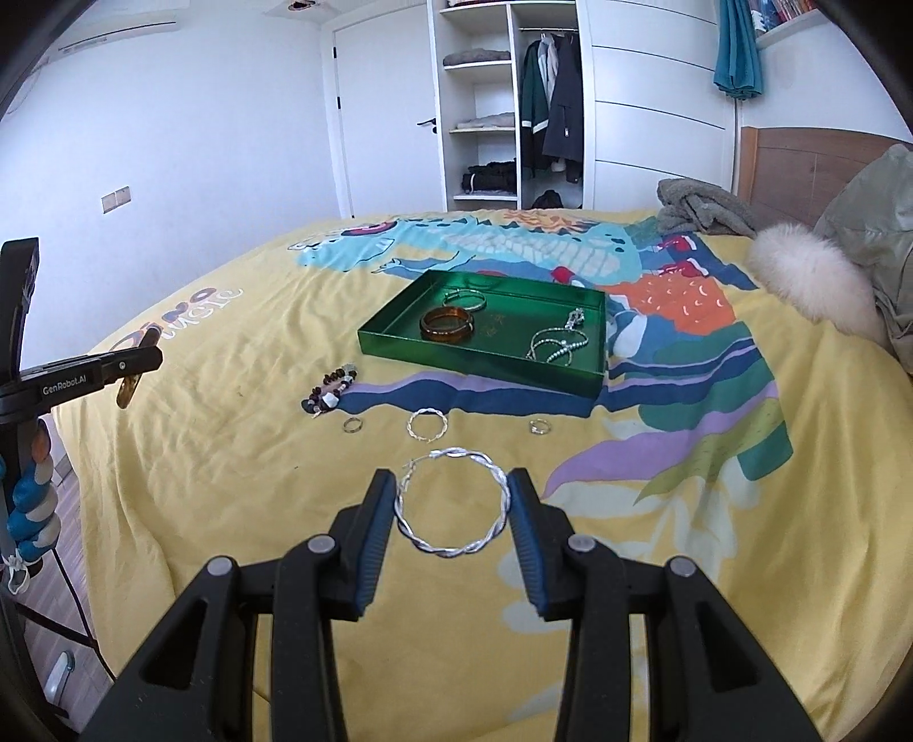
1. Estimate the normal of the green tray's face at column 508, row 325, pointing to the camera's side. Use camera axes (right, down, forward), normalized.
x=-0.06, y=-0.79, z=-0.61
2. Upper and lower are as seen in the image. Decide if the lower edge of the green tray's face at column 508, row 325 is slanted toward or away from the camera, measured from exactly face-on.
toward the camera
